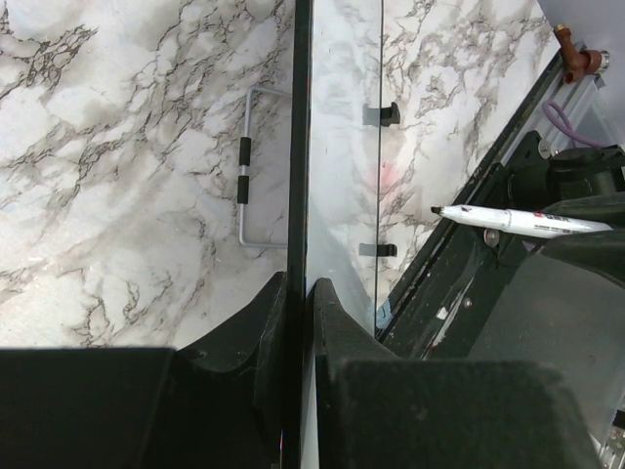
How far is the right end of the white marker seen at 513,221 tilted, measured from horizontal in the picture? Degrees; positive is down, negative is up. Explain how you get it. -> Ends: right 611,233; left 431,211
Result: 7
